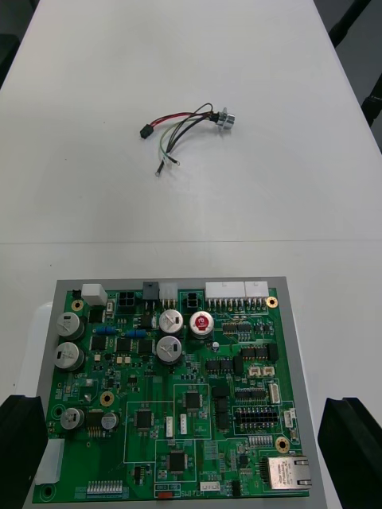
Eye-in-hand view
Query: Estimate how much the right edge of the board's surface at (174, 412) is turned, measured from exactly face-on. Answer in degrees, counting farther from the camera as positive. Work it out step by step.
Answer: Normal (right, down, forward): x=0.01, y=-0.46, z=-0.89
Result: -2
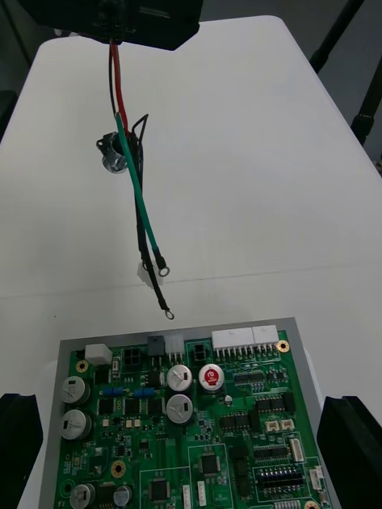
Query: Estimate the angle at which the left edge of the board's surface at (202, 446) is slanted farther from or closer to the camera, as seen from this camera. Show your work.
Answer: Normal (right, down, forward): x=-0.06, y=-0.52, z=-0.85
Result: 2 degrees farther from the camera
